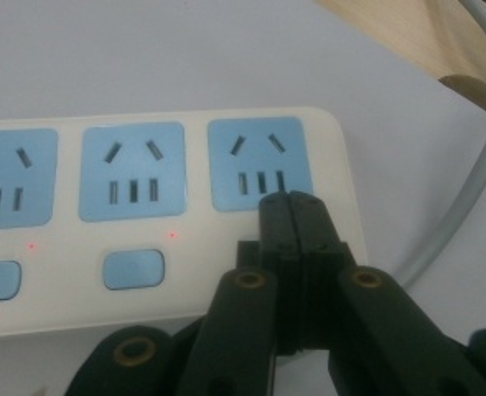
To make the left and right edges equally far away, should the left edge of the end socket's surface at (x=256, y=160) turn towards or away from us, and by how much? Turn it away from us by 6°
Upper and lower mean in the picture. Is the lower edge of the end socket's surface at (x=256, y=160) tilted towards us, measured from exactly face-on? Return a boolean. True
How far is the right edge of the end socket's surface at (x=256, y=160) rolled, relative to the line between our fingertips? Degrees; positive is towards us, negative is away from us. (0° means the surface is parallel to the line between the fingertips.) -5
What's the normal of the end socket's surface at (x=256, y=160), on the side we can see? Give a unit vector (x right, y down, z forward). (0.07, -0.32, -0.95)
